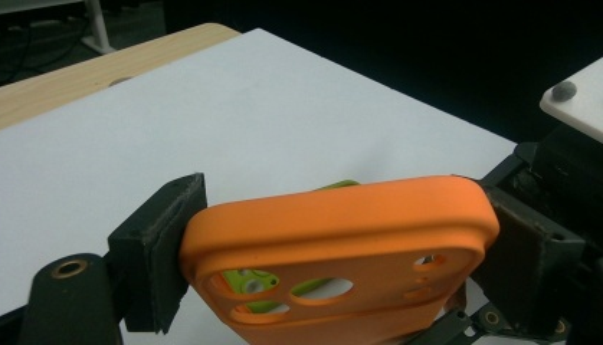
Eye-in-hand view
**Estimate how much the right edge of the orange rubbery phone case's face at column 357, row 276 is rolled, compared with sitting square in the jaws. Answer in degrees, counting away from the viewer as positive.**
2

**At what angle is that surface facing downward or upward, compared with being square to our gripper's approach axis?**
28 deg downward

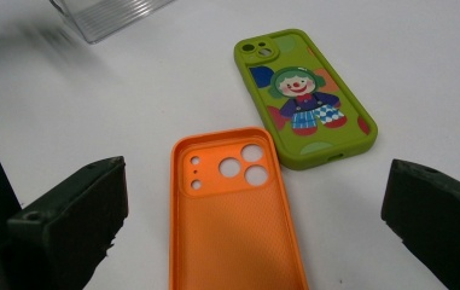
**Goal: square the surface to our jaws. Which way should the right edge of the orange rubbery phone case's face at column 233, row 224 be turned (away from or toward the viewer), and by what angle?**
turn it 8 deg away from the viewer

